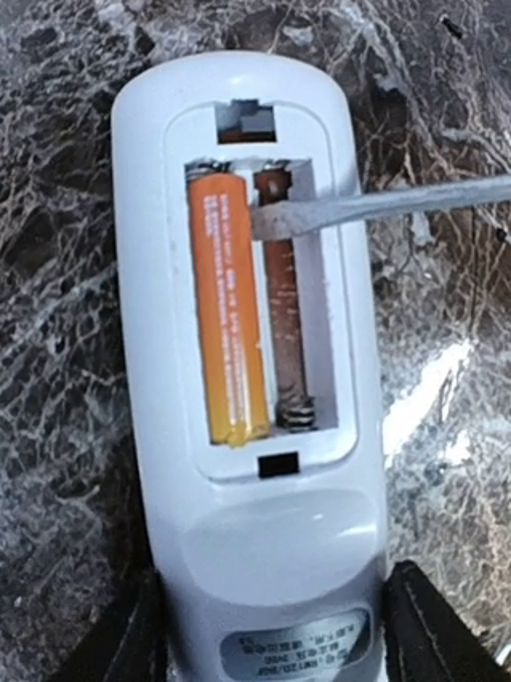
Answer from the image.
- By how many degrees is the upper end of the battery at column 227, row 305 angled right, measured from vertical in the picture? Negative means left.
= -4
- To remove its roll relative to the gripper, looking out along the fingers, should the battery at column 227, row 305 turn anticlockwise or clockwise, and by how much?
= Turn it 4° clockwise
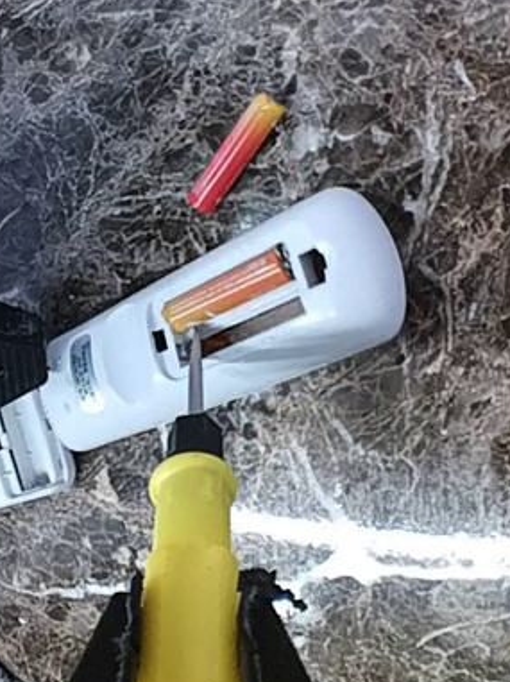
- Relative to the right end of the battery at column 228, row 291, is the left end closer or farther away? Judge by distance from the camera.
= Farther away
